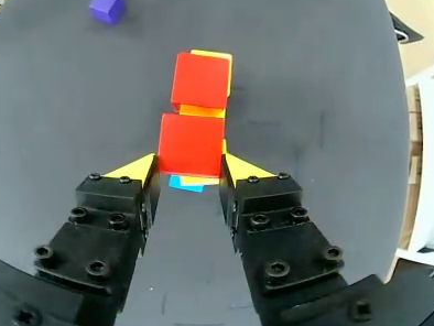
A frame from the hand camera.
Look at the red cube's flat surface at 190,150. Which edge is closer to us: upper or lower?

Lower.

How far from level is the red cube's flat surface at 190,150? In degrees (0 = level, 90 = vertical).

9°.

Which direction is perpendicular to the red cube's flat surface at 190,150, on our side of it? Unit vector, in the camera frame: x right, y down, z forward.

x=0.13, y=-0.11, z=-0.99

